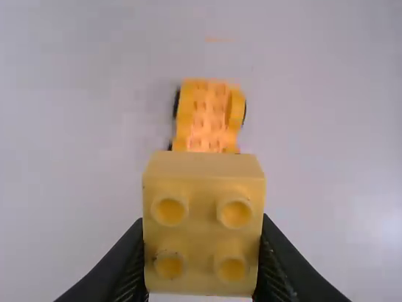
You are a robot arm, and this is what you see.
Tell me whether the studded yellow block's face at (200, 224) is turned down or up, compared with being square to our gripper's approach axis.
up

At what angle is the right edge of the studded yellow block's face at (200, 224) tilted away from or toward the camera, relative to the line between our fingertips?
0°

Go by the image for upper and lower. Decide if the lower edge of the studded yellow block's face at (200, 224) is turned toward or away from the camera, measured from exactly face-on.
away from the camera

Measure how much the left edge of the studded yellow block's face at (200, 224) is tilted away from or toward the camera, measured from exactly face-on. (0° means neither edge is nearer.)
0°

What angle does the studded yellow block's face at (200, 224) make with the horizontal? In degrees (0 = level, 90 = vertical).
20°

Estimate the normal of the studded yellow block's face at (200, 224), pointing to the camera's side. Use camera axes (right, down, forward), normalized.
x=0.00, y=0.20, z=-0.98

